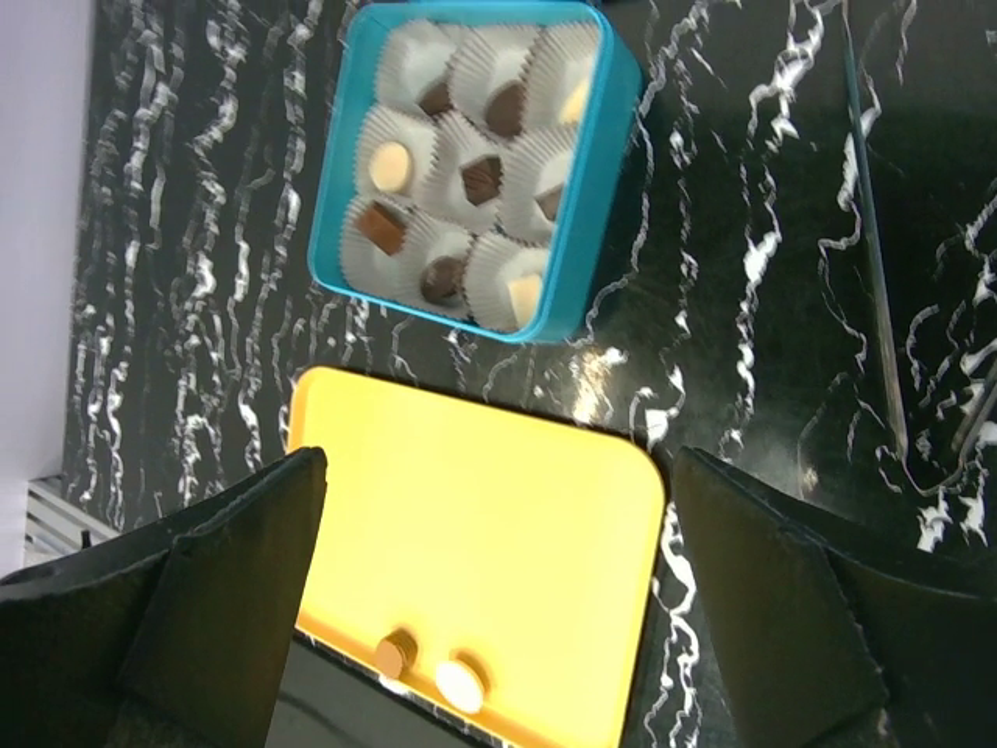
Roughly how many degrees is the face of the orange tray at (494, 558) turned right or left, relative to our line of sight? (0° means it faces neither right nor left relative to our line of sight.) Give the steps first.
Normal (right, down, forward): (-0.50, 0.03, -0.86)
Result: Left by 32°
